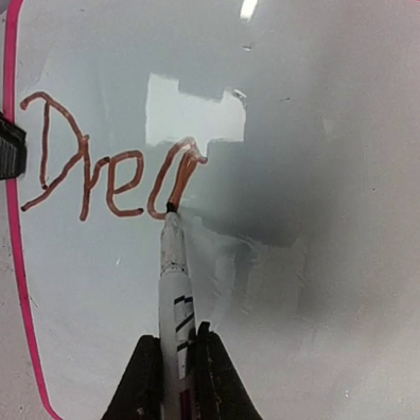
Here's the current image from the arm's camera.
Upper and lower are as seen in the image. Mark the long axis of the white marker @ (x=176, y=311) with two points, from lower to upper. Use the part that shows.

(x=182, y=419) and (x=170, y=204)

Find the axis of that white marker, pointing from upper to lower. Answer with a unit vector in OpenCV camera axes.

x=0.12, y=0.55, z=-0.82

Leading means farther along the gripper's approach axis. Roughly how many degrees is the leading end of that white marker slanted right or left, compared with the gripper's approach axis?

2 degrees left

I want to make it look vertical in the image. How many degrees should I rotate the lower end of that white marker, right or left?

turn it 3 degrees left

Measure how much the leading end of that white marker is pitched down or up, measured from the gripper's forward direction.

1 degree up

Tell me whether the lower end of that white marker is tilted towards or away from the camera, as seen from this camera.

towards

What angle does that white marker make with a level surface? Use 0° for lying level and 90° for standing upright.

26 degrees

